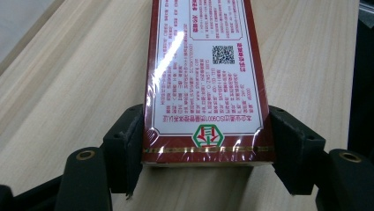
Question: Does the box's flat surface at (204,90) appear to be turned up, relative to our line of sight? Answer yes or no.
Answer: Yes

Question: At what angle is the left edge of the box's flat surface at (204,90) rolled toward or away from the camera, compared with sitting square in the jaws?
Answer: Toward by 1°

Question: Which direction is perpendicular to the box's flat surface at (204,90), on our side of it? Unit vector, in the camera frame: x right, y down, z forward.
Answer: [0.02, -0.34, -0.94]

